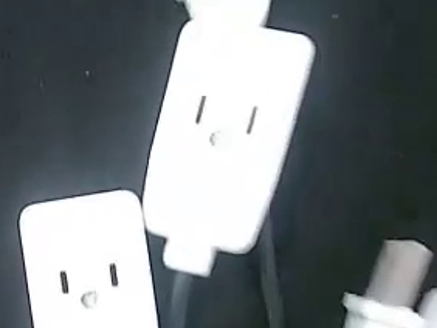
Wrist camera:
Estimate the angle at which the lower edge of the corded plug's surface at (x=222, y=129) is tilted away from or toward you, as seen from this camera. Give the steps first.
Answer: Normal (right, down, forward): [0.08, -0.09, -0.99]
Result: toward by 8°
